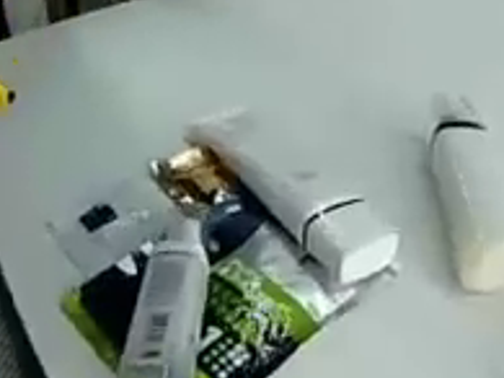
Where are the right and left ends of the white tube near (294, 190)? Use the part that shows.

(383, 271) and (206, 108)

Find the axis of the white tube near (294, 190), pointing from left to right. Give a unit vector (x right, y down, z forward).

[0.47, 0.48, -0.74]

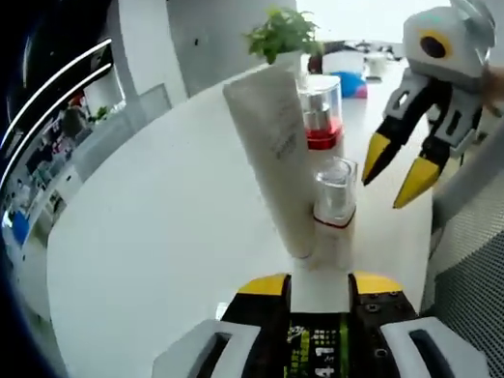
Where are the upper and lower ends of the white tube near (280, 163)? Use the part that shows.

(259, 69) and (305, 257)

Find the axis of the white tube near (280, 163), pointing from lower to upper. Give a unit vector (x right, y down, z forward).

[-0.30, -0.75, -0.59]

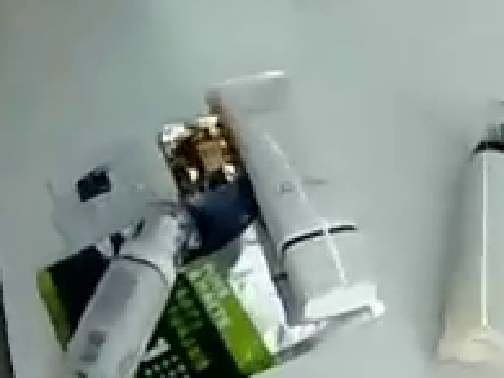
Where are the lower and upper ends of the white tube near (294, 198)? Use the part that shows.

(346, 319) and (244, 76)

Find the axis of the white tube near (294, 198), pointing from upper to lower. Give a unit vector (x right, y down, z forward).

[0.25, 0.70, -0.67]

